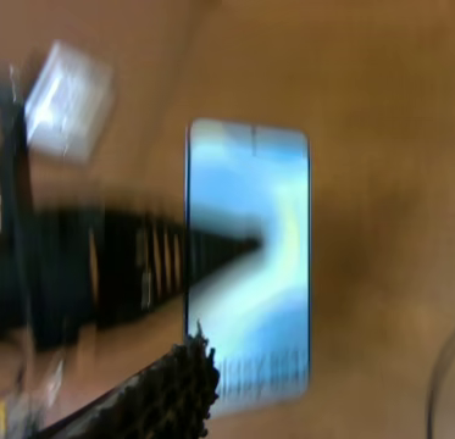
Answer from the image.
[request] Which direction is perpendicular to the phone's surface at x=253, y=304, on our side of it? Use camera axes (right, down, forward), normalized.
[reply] (0.21, 0.02, -0.98)
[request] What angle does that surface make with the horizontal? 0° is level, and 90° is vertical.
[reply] 62 degrees.
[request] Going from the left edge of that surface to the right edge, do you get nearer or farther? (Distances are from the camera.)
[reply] Farther.
